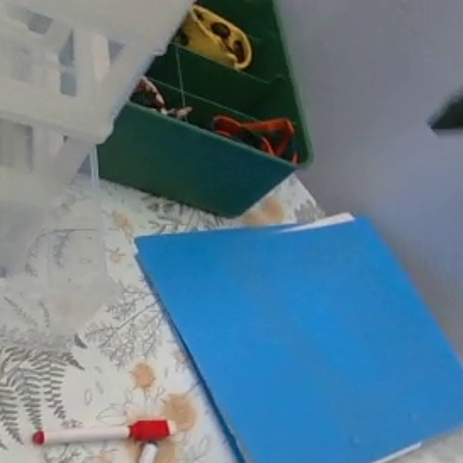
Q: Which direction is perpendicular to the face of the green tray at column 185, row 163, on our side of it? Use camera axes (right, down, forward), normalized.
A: (0.08, 0.84, -0.54)
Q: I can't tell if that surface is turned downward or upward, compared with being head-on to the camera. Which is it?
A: downward
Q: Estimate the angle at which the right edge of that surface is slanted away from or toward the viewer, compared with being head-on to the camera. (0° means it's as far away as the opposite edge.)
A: 6° away from the viewer
